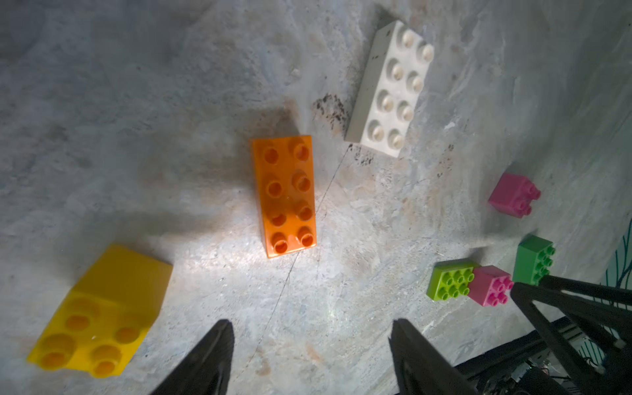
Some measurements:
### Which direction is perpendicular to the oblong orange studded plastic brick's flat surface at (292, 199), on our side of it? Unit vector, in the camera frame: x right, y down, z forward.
[0.38, 0.29, -0.88]

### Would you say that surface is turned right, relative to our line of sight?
Yes.

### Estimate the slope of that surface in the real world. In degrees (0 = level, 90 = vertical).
1°.

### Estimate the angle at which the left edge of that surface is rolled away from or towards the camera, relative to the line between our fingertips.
22° towards the camera.

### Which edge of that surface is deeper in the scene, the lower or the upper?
The lower edge.

